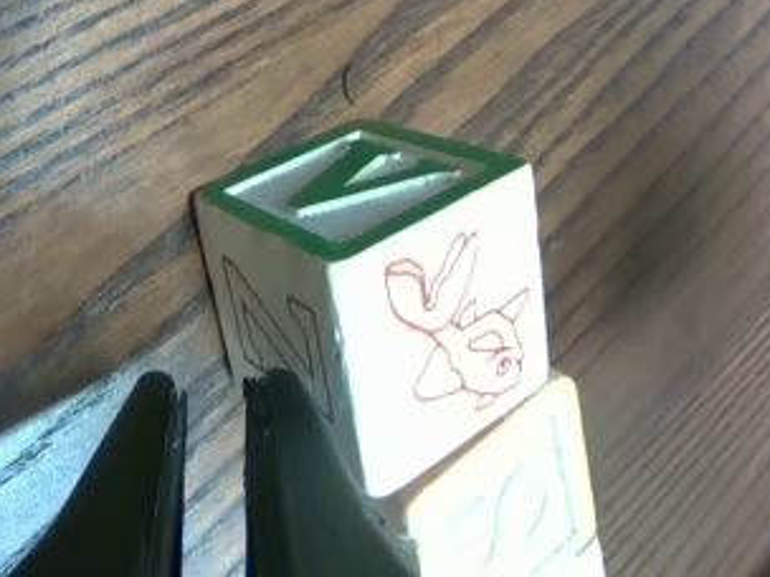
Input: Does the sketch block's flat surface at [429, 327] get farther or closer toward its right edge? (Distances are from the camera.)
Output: farther
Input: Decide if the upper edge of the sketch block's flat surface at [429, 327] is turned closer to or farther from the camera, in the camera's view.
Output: closer
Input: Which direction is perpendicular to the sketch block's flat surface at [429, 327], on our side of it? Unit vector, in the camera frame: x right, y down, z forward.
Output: [0.64, 0.31, -0.71]
